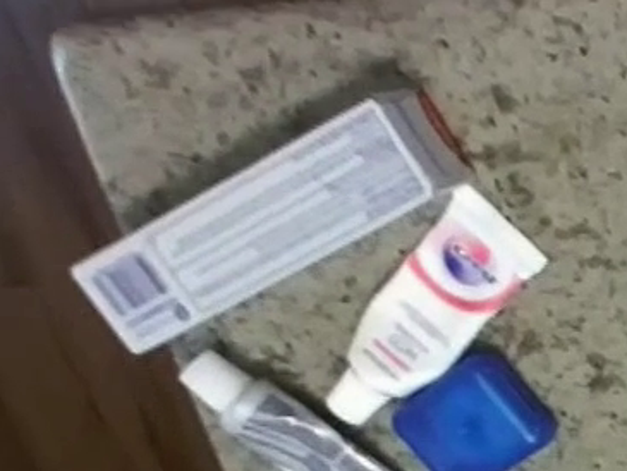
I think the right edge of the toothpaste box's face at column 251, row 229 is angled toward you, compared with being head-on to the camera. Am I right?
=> Yes.
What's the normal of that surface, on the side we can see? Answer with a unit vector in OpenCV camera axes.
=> [-0.53, 0.25, -0.81]
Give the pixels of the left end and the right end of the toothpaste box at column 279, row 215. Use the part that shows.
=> column 100, row 319 and column 444, row 120
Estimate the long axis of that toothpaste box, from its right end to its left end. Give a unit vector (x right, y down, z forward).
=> [-0.67, 0.46, 0.59]
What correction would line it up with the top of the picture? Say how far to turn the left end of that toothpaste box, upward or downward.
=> Turn it up by 30 degrees.
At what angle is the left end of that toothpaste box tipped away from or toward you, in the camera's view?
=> Away by 37 degrees.
